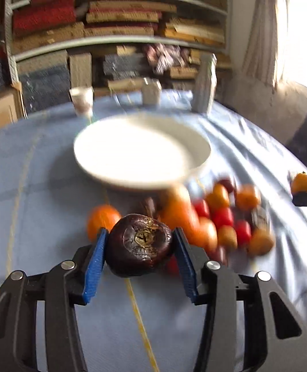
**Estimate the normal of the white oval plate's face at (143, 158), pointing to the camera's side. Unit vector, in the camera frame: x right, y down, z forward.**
[0.08, -0.72, -0.69]

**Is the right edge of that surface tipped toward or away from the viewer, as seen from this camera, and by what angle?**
4 deg away

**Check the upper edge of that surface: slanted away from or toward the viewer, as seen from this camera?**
away

